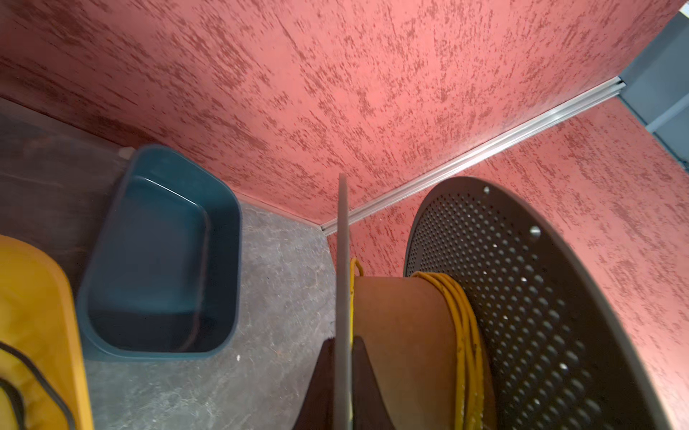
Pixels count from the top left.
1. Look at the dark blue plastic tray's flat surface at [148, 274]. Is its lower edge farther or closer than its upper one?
closer
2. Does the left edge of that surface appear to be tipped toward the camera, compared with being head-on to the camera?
yes
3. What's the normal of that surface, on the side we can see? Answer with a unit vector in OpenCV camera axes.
[0.88, -0.40, -0.27]
